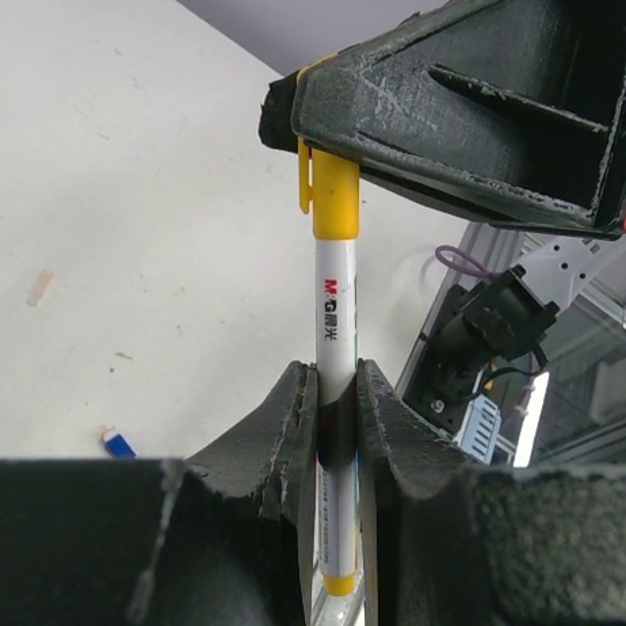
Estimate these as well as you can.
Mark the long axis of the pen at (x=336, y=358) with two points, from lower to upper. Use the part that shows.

(x=337, y=595) and (x=335, y=138)

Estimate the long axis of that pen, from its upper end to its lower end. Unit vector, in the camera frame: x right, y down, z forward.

[0.02, 0.97, 0.26]

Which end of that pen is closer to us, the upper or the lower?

The upper end

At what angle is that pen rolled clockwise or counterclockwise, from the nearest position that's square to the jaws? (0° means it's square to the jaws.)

0°

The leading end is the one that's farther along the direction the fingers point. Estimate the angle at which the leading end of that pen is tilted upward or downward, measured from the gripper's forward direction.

Upward by 54°

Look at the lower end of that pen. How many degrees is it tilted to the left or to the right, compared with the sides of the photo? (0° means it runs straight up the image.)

0°

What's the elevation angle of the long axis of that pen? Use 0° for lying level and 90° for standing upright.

43°

